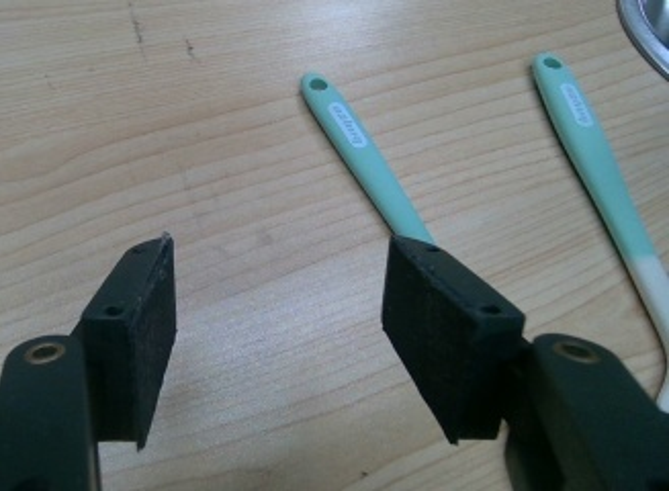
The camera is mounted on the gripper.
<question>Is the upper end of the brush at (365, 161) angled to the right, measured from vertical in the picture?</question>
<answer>nope</answer>
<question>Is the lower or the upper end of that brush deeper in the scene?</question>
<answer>upper</answer>
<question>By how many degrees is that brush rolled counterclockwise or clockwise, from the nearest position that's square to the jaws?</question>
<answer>CCW by 30°</answer>
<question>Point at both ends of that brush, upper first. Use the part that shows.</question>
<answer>(307, 73) and (424, 250)</answer>
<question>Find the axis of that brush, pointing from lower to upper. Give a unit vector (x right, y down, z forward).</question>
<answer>x=-0.47, y=-0.84, z=0.26</answer>
